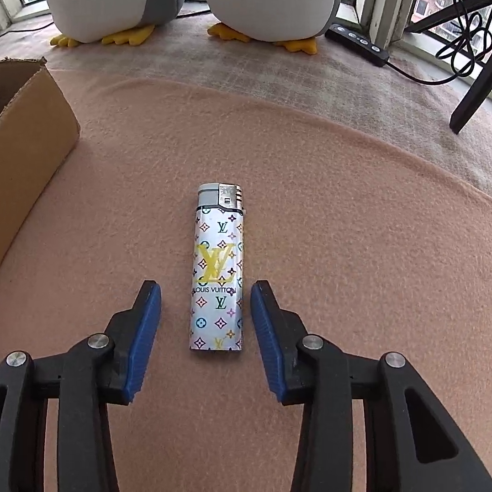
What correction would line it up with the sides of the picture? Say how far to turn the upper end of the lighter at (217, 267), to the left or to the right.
Turn it 2° to the left.
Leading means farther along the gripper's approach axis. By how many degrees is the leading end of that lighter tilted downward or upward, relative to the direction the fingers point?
51° upward.
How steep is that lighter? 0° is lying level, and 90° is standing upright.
2°.
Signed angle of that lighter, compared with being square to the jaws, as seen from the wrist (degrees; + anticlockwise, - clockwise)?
-3
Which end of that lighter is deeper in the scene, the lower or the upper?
The upper end.
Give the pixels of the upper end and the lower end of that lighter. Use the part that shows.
(220, 183) and (214, 351)
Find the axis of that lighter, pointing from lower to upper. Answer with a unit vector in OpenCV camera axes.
(0.00, -0.95, 0.31)
